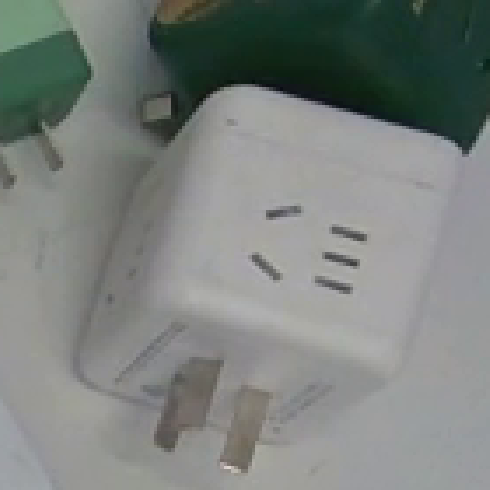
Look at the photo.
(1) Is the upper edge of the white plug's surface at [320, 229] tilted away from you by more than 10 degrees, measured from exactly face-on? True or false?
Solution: true
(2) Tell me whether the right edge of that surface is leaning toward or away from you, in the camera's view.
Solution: away
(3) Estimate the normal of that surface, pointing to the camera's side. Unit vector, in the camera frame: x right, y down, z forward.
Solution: (0.32, -0.39, -0.86)
